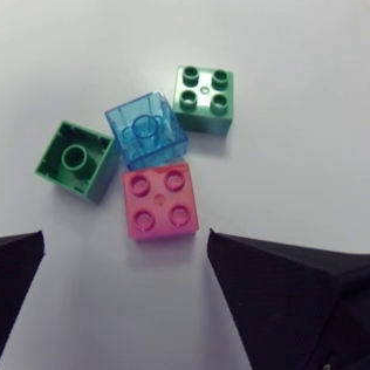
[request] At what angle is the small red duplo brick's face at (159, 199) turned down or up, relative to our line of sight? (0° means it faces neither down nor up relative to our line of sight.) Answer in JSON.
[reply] {"direction": "up", "degrees": 11}
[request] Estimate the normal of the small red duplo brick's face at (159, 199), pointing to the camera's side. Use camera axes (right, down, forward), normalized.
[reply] x=0.03, y=-0.25, z=-0.97
